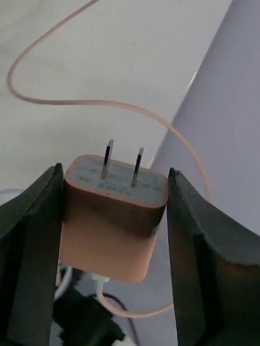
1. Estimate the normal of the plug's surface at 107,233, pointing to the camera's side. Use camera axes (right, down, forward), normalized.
(-0.13, 0.54, -0.83)
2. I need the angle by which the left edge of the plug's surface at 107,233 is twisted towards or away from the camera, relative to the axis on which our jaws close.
away by 7 degrees
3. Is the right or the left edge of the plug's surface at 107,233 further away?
left
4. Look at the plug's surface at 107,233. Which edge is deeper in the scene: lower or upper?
lower
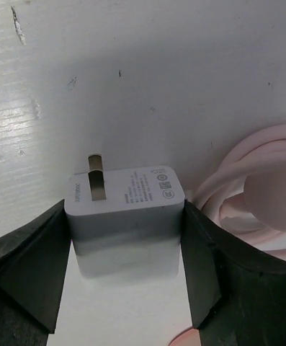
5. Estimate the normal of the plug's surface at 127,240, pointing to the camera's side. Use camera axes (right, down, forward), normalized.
(0.14, 0.55, -0.82)
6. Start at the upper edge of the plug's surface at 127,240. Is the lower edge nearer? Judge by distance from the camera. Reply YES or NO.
NO
